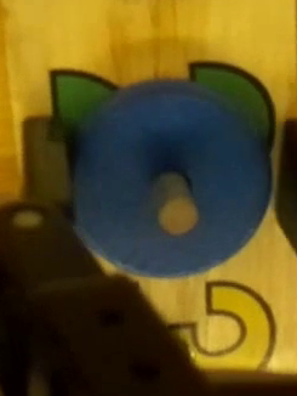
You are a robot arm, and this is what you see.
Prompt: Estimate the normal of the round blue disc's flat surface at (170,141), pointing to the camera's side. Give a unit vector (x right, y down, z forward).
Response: x=0.12, y=0.27, z=-0.96

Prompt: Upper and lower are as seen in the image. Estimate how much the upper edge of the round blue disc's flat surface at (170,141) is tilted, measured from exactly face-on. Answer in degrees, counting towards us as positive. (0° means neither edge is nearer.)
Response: 12

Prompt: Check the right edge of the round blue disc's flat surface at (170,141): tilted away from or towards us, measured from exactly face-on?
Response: Away.

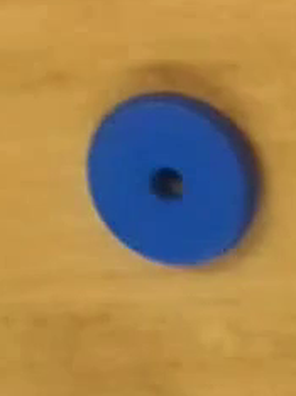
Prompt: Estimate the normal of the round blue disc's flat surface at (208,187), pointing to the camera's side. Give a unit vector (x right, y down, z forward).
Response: x=-0.34, y=0.17, z=-0.92

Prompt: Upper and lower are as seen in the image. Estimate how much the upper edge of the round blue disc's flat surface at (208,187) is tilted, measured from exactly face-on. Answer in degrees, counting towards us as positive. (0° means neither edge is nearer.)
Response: 10

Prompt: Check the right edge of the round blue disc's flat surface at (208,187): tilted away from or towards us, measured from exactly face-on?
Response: Towards.

